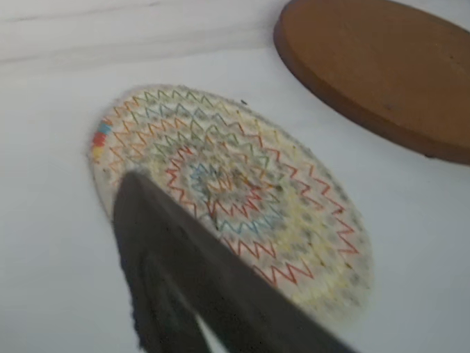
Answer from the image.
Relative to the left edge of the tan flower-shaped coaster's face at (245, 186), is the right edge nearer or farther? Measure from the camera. farther
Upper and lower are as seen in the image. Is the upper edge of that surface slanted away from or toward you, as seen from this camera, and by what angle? 39° away
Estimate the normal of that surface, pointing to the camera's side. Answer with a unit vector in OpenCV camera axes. (0.35, -0.60, -0.72)
